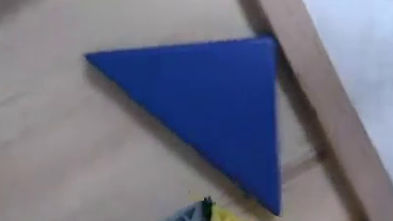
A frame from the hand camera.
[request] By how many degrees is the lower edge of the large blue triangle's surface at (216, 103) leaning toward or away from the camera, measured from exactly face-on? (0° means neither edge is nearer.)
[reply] 4° away
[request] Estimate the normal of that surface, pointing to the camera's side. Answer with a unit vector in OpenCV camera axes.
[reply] x=-0.02, y=0.09, z=-1.00
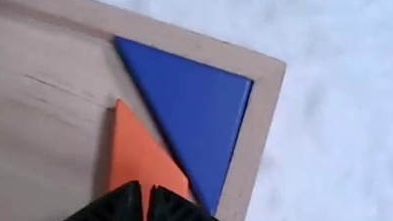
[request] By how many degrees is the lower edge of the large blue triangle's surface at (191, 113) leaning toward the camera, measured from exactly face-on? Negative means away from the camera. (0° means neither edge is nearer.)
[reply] 14
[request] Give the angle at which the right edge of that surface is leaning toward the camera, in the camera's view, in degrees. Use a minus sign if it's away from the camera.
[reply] -6
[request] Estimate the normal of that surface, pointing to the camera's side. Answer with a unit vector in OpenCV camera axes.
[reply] x=0.11, y=-0.25, z=-0.96
